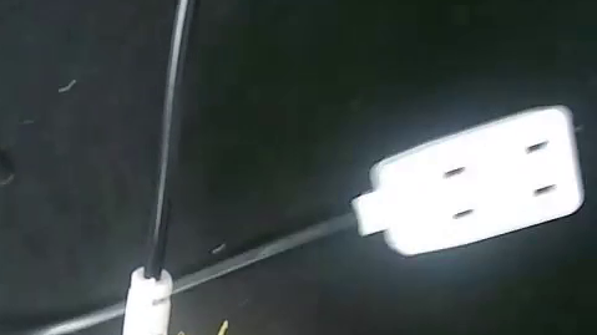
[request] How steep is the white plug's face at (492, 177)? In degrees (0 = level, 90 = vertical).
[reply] 3°
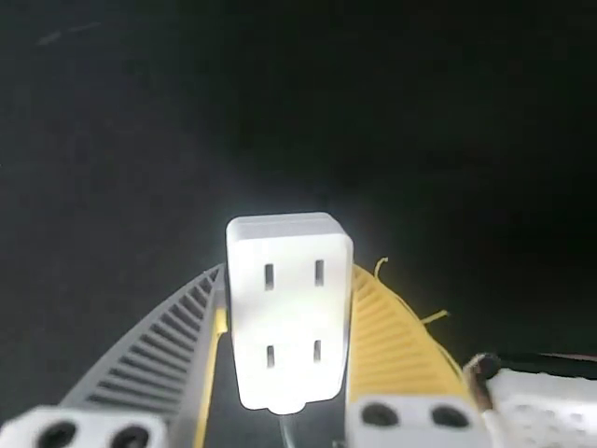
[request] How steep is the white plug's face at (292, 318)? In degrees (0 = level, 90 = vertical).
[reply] 14°
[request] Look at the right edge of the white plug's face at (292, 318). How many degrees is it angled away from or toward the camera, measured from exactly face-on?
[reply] away from the camera by 8°
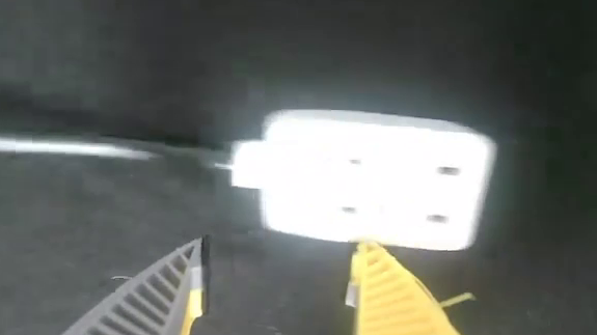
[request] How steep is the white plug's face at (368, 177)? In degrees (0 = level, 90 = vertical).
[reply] 2°
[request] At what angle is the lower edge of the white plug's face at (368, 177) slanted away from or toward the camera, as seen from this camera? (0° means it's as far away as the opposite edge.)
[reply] away from the camera by 30°
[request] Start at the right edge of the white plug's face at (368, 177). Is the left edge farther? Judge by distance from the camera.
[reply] no
